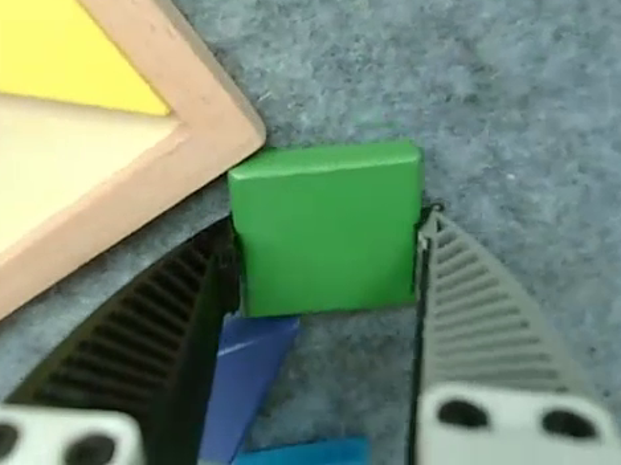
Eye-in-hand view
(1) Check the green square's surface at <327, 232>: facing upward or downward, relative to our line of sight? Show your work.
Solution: Normal (right, down, forward): (0.01, 0.57, -0.82)
Result: Downward
